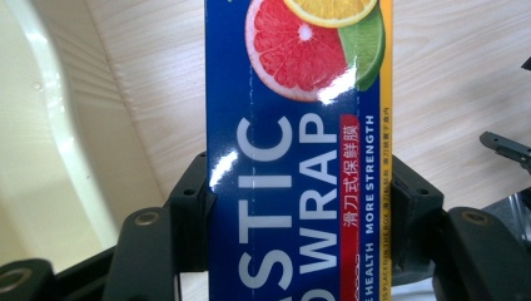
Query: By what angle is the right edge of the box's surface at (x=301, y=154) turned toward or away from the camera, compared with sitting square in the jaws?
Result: 2 degrees away from the camera.
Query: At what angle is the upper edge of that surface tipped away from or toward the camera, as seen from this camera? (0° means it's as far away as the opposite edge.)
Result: 2 degrees toward the camera.
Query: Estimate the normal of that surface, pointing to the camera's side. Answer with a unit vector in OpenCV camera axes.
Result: (0.03, 0.03, -1.00)
